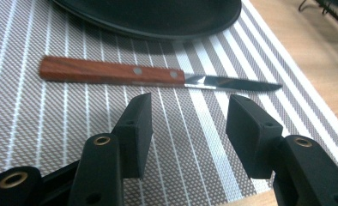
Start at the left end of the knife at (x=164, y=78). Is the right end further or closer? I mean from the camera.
Further

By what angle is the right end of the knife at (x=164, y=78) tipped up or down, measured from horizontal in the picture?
5° down

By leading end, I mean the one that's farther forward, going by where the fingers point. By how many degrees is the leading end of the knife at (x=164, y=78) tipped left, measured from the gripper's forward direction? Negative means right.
-72

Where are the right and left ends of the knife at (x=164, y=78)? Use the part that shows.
(x=280, y=88) and (x=39, y=67)

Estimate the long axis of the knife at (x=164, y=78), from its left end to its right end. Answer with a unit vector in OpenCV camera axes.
(0.95, 0.04, 0.31)

